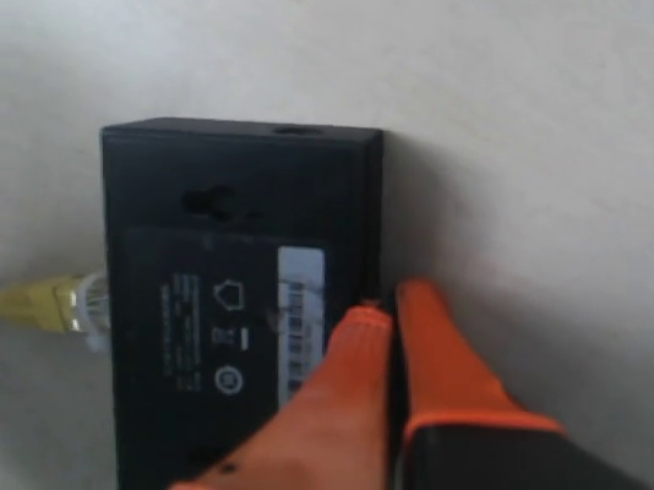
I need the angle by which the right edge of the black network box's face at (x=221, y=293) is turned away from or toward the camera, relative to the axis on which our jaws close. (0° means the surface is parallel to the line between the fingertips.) Toward the camera by 11°
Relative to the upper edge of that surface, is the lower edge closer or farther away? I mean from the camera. Farther away
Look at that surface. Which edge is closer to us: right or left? The right edge
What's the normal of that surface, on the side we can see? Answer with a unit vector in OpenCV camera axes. [-0.28, 0.29, -0.91]
